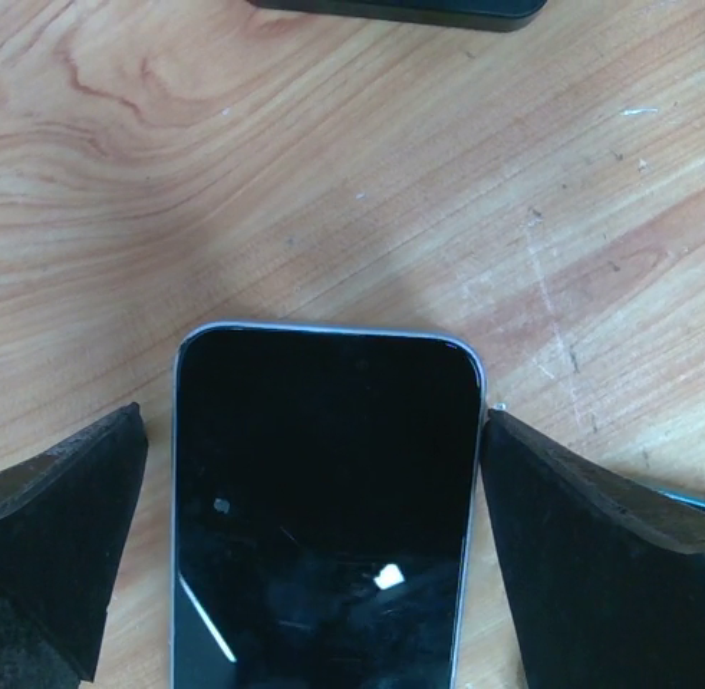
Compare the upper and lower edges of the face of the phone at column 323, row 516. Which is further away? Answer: lower
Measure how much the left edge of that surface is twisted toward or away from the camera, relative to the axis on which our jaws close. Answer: 2 deg away
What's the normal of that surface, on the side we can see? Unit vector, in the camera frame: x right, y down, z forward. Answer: [0.02, 0.15, -0.99]
